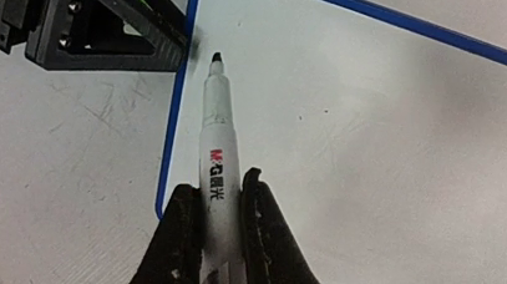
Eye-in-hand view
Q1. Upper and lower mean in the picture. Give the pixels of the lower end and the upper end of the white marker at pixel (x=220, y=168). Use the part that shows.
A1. (x=224, y=282) and (x=215, y=54)

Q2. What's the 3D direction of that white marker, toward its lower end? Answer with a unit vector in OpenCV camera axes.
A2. [0.09, 0.74, -0.67]

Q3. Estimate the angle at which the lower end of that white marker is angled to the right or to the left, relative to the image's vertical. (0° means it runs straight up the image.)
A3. to the right by 2 degrees

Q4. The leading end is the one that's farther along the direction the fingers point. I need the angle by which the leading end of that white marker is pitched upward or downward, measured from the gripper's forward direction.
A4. 0 degrees

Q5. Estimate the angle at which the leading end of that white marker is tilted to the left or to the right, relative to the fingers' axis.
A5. to the left by 1 degree

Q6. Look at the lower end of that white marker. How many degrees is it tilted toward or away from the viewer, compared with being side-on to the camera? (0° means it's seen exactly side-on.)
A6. toward the viewer by 42 degrees

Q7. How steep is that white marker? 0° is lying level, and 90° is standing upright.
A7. 21 degrees

